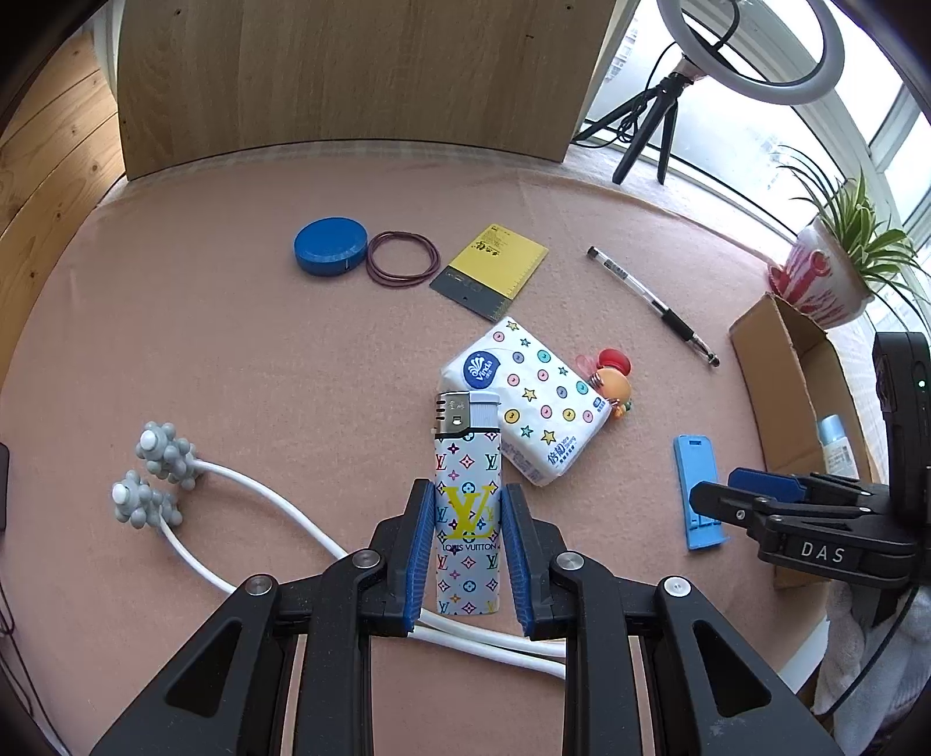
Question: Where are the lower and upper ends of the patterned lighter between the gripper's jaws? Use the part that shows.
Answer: (x=469, y=615) and (x=464, y=391)

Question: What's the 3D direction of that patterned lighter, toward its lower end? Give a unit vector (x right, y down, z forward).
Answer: x=0.02, y=0.97, z=-0.26

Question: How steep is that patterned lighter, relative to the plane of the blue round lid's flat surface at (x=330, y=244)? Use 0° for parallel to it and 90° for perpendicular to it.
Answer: 13 degrees

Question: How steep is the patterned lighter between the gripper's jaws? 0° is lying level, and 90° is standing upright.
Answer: 14 degrees

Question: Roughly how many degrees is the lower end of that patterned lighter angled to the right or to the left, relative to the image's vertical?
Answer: 1 degree right

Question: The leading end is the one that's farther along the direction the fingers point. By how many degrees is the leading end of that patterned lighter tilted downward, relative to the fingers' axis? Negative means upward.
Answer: -63

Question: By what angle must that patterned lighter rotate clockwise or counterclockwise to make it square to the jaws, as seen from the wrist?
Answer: turn it 2 degrees CW

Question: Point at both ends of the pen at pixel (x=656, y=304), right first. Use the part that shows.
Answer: (x=718, y=366) and (x=589, y=248)

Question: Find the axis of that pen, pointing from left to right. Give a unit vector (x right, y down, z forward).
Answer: x=0.73, y=0.65, z=-0.19

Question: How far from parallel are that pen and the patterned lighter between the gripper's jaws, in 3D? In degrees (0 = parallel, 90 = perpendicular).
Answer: 46 degrees

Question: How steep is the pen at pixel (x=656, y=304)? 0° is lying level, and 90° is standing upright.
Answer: 0 degrees

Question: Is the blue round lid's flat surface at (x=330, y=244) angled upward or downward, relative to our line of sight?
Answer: up

